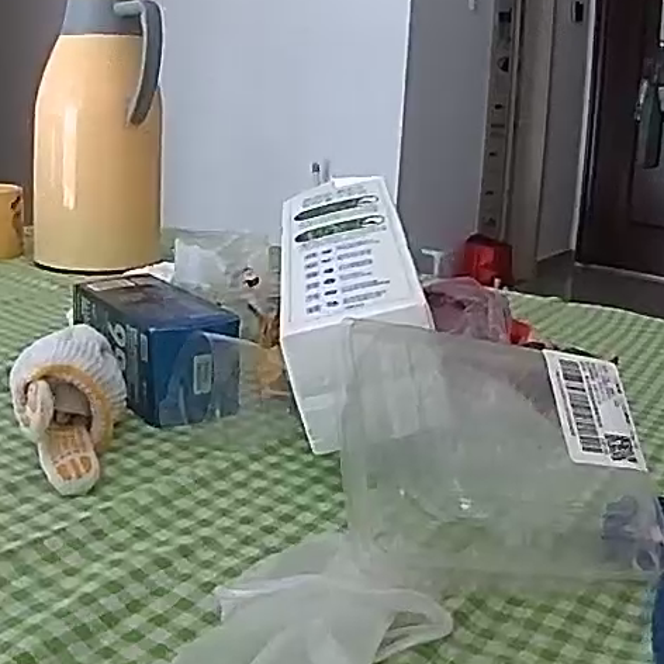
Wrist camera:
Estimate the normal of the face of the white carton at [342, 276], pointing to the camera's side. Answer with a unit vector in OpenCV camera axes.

[-0.24, -0.86, -0.46]

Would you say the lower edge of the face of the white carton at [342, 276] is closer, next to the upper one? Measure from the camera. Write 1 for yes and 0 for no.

1

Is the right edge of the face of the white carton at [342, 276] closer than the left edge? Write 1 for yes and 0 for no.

1

